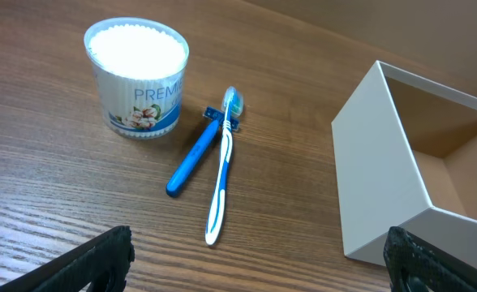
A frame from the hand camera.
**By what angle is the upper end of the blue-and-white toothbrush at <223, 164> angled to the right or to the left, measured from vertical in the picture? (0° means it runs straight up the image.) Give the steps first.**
Ends: upper <233, 87>; lower <212, 245>
Result: 8 degrees right

